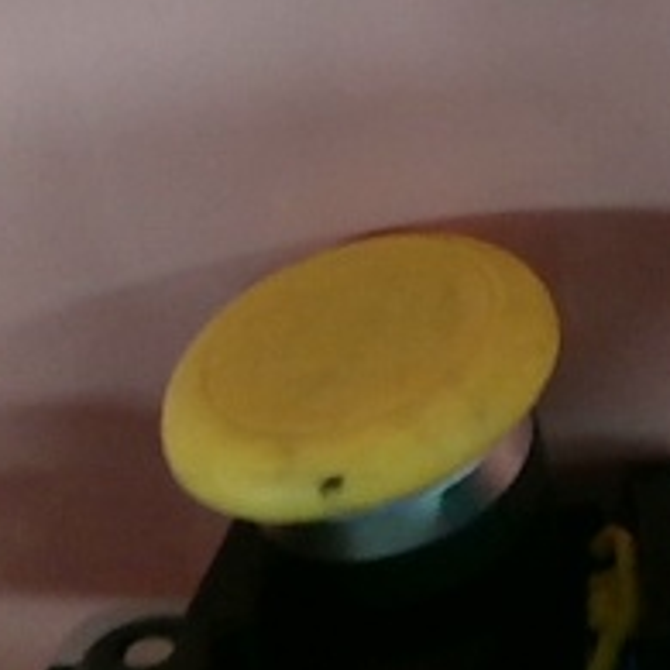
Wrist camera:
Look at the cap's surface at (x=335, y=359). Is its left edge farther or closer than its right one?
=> farther
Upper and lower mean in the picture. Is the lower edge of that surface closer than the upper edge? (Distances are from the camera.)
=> yes
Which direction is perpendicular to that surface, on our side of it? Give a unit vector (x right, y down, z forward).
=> [-0.29, -0.70, -0.65]
